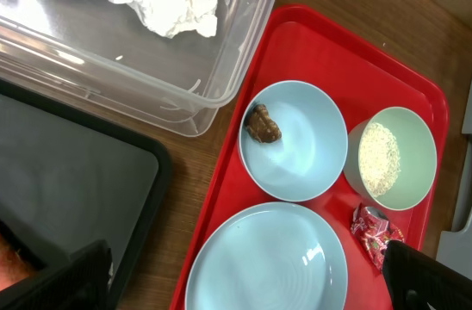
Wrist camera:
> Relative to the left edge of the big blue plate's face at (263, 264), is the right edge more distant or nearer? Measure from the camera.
More distant
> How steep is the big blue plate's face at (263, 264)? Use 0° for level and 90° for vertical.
1°
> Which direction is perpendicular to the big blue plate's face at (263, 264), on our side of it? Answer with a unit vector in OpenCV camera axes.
[0.28, -0.02, -0.96]
